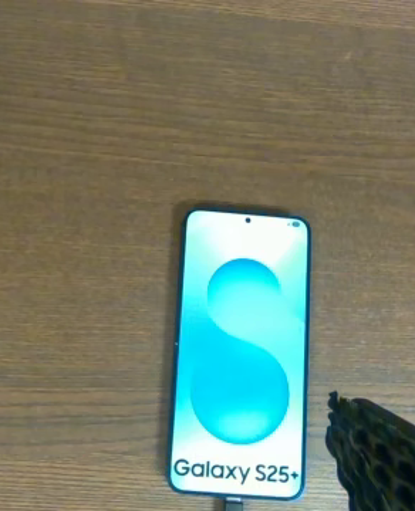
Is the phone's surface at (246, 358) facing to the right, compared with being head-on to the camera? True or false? True
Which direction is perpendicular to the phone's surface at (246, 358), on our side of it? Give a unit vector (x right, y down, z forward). (0.20, -0.16, -0.97)
